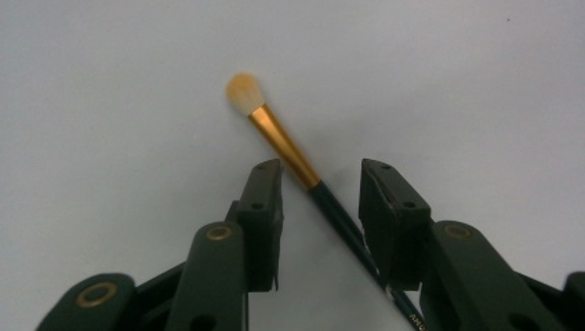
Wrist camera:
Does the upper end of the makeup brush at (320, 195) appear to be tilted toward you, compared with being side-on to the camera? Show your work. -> Ends: upper (233, 77); lower (417, 329)
Axis, lower to upper (right, down, forward): [-0.58, -0.79, -0.21]
Result: yes
